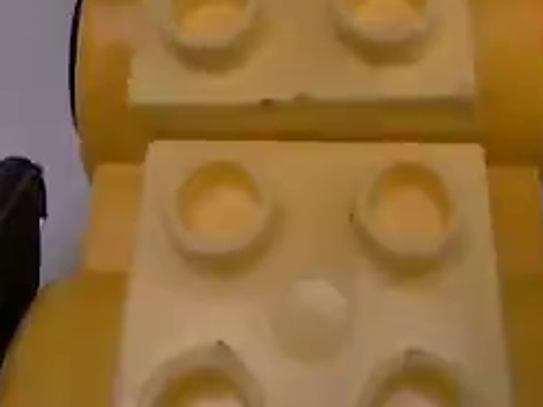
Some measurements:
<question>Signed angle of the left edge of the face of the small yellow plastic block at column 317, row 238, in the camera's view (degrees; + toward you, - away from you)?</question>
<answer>0</answer>
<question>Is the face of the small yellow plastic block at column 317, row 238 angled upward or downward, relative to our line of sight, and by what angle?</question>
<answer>20 deg upward</answer>
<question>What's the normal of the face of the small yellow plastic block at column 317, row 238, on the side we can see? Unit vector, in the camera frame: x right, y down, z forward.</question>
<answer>x=-0.04, y=-0.38, z=-0.93</answer>
